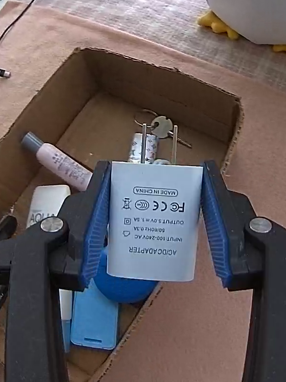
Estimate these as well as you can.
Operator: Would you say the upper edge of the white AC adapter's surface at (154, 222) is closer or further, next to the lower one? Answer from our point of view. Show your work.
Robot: Normal (right, down, forward): (-0.10, 0.10, -0.99)
Result: closer
